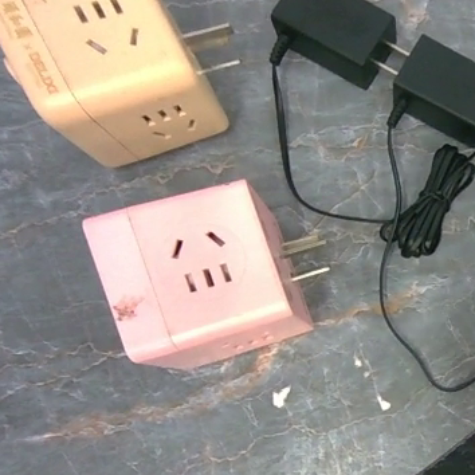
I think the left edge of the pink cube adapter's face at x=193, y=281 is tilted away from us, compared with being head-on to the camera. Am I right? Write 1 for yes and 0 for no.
1
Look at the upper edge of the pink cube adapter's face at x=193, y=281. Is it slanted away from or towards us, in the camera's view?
away
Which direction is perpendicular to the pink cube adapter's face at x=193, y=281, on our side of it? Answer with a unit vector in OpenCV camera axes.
x=-0.24, y=-0.26, z=-0.93
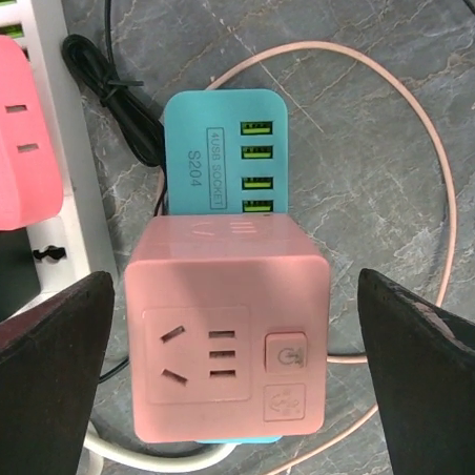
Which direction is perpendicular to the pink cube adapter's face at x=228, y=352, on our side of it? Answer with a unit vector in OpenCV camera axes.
x=0.05, y=0.26, z=-0.96
